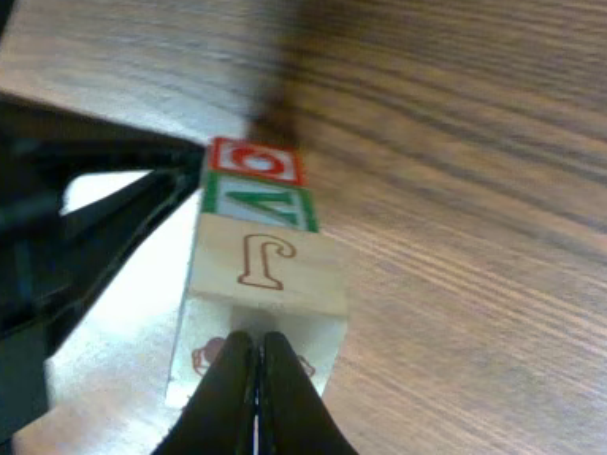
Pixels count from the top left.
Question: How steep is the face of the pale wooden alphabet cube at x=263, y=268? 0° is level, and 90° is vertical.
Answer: 90 degrees

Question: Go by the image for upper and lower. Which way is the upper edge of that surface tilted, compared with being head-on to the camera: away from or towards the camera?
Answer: Away from the camera

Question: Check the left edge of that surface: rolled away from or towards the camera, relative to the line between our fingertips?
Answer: Towards the camera

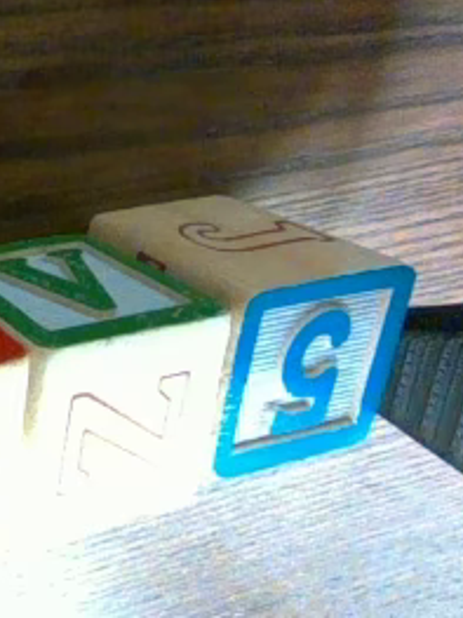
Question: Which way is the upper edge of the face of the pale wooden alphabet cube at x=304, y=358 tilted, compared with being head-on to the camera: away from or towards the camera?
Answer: Towards the camera

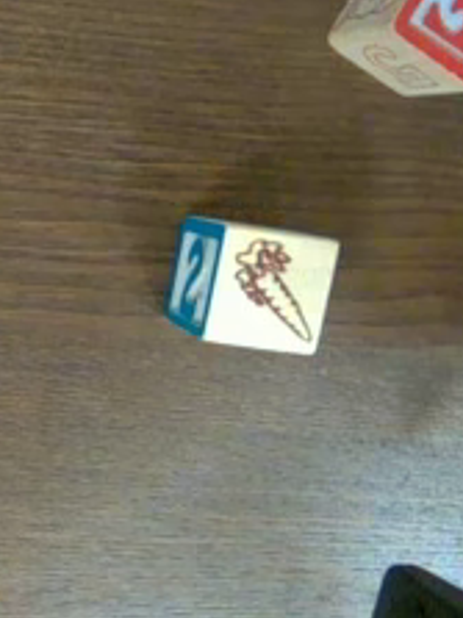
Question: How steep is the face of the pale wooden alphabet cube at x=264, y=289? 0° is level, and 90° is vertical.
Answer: 1 degree

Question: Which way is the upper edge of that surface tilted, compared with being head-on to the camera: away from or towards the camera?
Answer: Towards the camera

